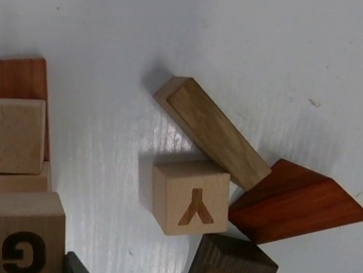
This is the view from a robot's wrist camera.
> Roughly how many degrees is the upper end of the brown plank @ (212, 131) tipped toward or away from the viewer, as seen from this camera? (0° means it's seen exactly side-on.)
Toward by 18 degrees.
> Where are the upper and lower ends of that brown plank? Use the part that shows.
(167, 82) and (259, 182)
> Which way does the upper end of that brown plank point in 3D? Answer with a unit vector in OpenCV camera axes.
[-0.65, -0.71, -0.26]
